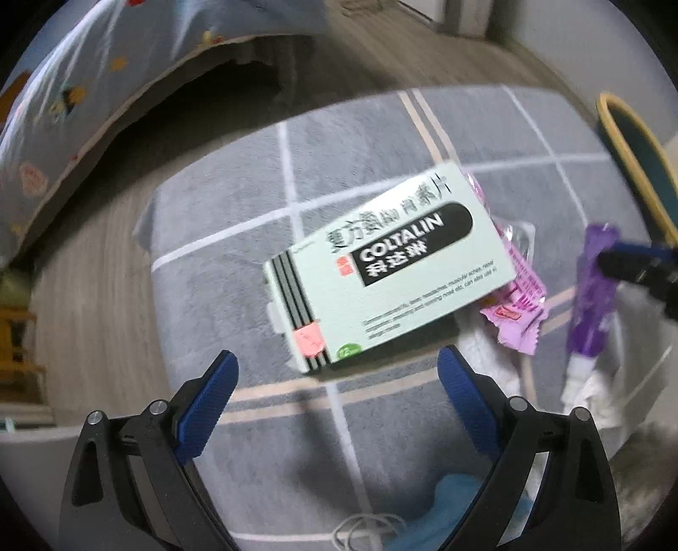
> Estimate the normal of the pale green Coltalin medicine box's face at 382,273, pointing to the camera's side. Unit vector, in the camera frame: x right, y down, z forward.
[-0.36, -0.09, -0.93]
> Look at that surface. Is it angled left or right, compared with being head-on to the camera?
left
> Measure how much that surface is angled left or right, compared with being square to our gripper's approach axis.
23° left
